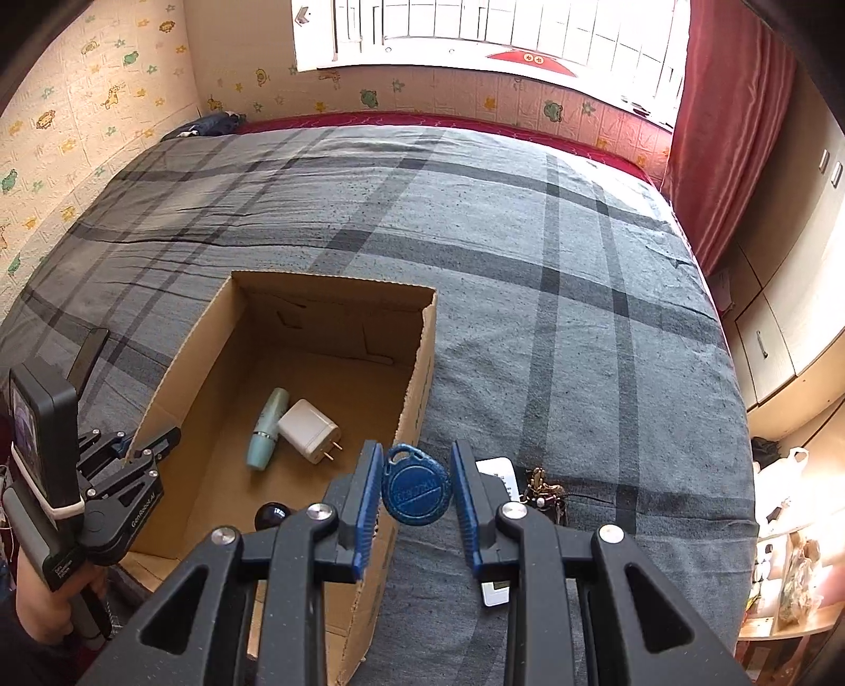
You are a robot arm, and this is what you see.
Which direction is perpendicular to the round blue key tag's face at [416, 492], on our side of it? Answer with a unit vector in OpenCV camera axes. (0.05, -0.29, -0.96)
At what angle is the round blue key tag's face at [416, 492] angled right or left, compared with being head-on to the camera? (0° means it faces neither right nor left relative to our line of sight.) 2 degrees right.
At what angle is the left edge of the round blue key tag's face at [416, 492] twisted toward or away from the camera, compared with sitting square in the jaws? 2 degrees toward the camera.
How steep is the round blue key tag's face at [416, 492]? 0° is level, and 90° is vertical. 19 degrees.
